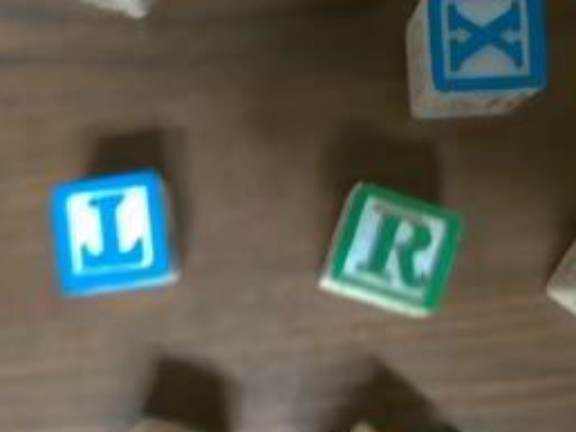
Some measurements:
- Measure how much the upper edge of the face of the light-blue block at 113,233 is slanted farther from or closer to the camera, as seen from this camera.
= 8 deg farther
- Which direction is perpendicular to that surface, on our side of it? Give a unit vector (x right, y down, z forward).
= x=0.04, y=-0.15, z=-0.99
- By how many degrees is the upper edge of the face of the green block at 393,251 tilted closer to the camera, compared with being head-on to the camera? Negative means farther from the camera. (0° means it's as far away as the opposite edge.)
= -4
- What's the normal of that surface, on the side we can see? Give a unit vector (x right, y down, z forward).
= x=0.06, y=-0.11, z=-0.99
